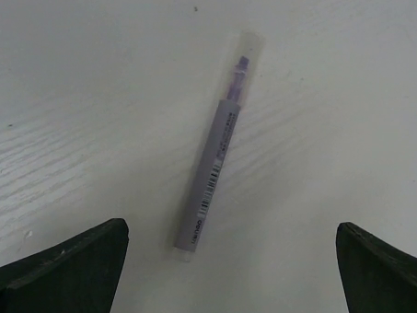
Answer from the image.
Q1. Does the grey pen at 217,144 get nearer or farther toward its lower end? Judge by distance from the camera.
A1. nearer

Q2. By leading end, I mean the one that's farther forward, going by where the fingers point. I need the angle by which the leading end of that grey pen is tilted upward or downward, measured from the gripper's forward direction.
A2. upward by 33 degrees

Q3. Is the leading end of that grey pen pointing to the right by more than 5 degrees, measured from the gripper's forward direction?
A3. yep

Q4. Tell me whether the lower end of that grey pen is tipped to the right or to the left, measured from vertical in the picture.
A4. to the left

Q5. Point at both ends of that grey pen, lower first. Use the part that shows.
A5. 183,250 and 254,33

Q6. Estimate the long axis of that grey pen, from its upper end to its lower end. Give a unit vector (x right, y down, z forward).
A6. x=-0.31, y=0.94, z=-0.16

